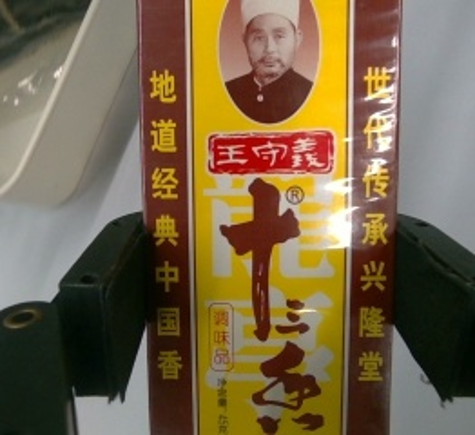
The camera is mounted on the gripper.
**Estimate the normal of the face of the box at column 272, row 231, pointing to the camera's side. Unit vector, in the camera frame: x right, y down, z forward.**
(-0.03, 0.09, -1.00)

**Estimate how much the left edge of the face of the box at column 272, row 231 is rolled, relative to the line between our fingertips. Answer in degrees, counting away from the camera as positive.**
3

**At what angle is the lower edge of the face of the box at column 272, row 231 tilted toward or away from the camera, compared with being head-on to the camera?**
away by 7°

